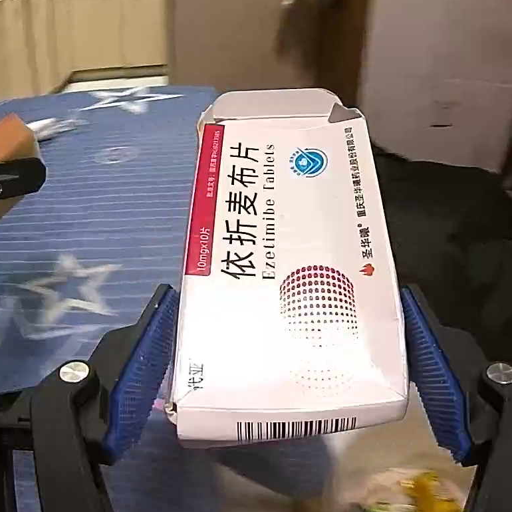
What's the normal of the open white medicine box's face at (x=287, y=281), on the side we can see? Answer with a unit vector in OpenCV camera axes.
[-0.12, -0.50, -0.86]

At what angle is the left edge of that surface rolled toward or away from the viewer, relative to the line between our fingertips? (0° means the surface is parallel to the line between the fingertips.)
3° away

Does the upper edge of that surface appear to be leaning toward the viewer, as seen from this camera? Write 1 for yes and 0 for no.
0

